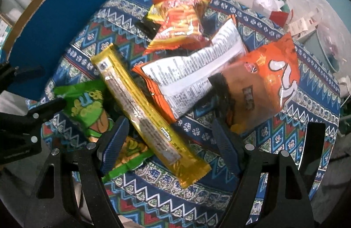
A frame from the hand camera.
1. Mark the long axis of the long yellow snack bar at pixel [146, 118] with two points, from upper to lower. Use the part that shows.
[101, 49] and [199, 180]
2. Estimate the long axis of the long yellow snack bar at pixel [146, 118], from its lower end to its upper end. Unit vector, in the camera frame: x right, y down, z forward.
x=-0.62, y=-0.78, z=0.01
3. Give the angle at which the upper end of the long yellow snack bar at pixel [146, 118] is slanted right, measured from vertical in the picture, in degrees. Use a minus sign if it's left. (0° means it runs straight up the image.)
-37
